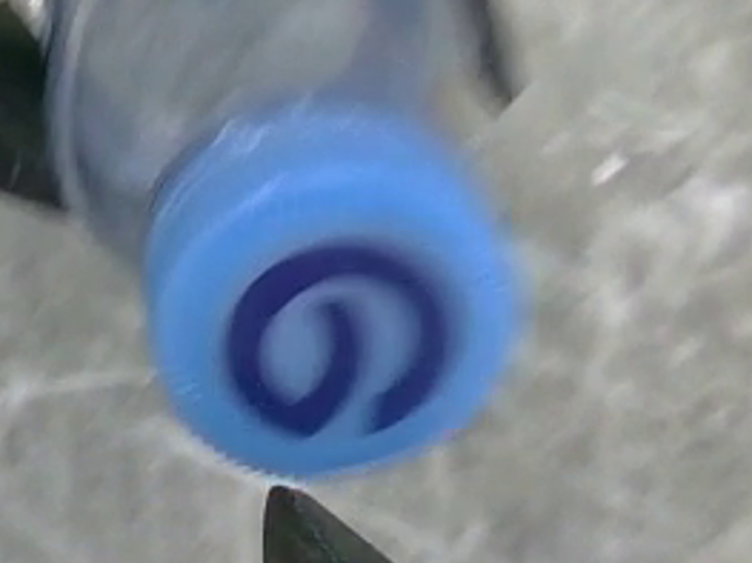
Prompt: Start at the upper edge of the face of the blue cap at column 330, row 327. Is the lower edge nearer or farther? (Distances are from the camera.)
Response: Farther

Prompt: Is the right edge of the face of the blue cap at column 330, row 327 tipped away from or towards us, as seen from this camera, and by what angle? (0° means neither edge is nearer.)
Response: 6° away

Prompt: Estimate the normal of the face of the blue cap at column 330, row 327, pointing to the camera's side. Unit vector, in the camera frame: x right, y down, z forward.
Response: x=0.13, y=0.40, z=-0.91

